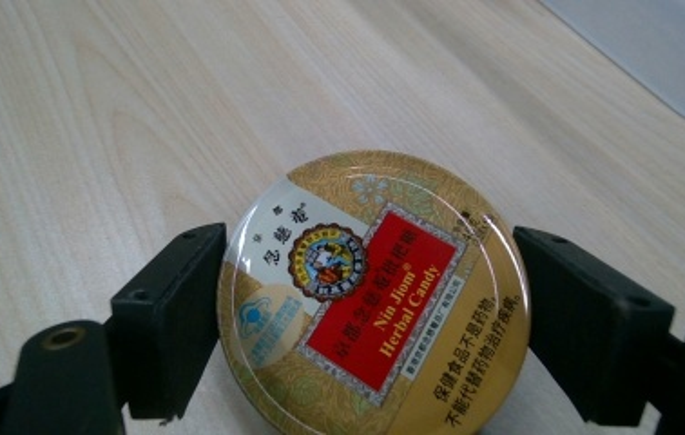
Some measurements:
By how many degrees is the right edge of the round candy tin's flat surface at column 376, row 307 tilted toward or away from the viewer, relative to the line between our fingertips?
Toward the viewer by 1 degree
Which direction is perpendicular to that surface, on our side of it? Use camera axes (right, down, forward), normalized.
(0.02, -0.24, -0.97)
